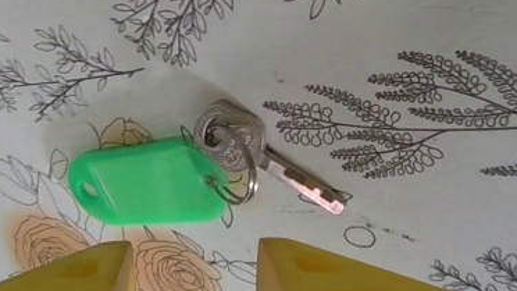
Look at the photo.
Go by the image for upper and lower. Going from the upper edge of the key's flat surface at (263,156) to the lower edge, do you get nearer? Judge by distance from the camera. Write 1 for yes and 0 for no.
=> 0
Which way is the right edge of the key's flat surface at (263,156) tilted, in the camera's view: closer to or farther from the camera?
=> Closer to the camera.
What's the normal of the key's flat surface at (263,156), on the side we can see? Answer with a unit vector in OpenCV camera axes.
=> x=-0.25, y=0.43, z=-0.87
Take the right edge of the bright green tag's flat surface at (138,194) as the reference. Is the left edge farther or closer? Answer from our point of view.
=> Farther.
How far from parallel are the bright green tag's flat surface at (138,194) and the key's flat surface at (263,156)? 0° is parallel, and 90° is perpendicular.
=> 10 degrees.
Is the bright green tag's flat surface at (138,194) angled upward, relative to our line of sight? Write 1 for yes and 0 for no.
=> 0
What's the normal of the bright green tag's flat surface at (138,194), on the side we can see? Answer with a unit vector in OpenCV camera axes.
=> x=-0.36, y=0.53, z=-0.76
